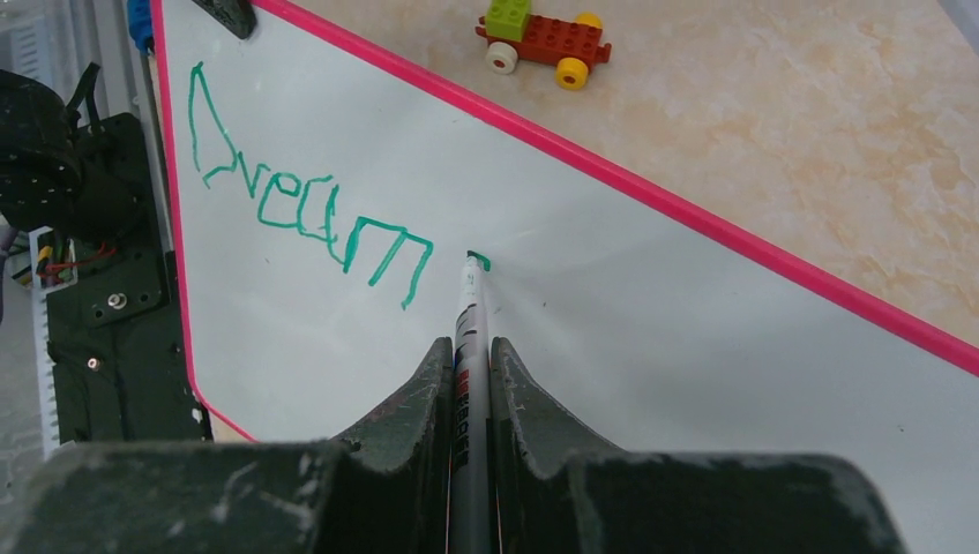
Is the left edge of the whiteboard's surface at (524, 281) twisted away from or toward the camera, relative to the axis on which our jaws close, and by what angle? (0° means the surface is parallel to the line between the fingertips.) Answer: 26 degrees away
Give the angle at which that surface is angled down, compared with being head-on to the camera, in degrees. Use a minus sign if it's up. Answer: 29
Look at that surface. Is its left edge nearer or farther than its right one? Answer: farther
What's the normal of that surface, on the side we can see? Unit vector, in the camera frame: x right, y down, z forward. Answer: [-0.44, 0.44, -0.79]
